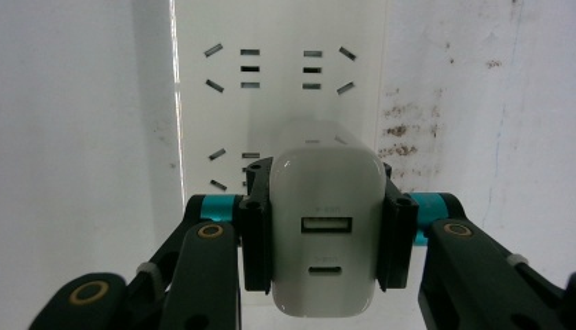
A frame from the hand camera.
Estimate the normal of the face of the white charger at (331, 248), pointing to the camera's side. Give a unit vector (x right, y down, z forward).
[0.03, 0.26, -0.96]
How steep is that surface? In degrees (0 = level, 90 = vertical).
3°.
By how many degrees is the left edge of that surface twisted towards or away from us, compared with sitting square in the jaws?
Towards by 1°.
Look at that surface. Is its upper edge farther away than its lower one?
No.
